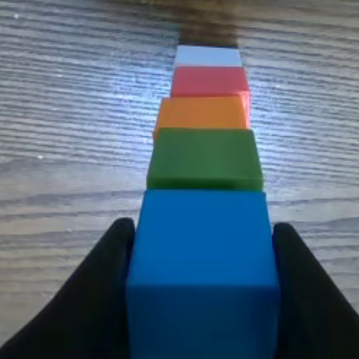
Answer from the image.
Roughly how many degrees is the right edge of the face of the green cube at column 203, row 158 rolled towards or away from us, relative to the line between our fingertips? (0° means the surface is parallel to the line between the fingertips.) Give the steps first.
Normal (right, down, forward): x=-0.04, y=-0.83, z=-0.56
Line between the fingertips: x=1.00, y=0.03, z=-0.05
Result: towards us by 2 degrees
